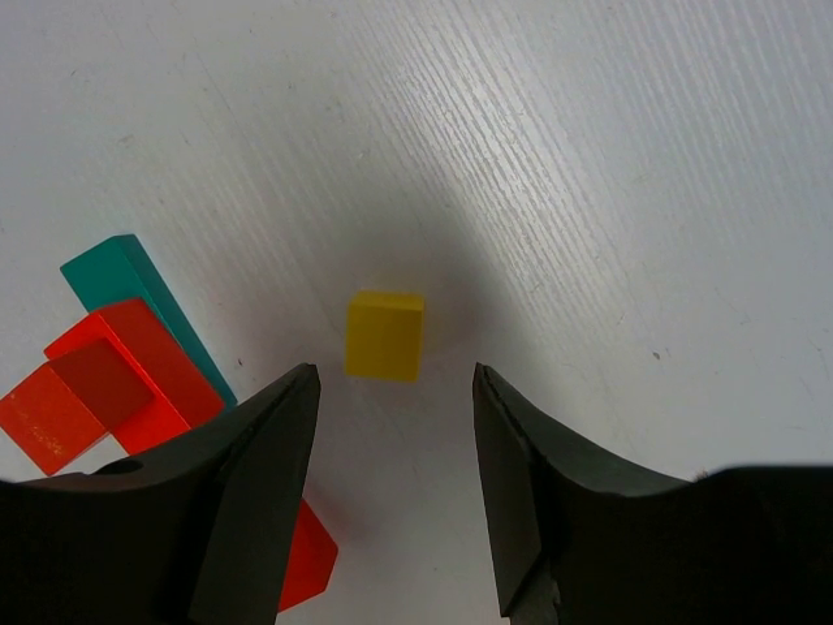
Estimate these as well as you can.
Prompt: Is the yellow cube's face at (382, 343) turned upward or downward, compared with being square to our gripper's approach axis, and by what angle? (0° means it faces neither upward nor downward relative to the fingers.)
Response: up by 38°

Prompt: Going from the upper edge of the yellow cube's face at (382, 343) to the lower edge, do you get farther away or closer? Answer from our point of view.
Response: farther away

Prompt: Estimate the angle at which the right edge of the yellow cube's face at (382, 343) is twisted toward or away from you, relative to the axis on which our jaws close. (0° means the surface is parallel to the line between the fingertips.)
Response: toward by 4°

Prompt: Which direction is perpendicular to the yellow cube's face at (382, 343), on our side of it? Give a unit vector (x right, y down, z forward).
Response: (-0.06, 0.21, -0.98)

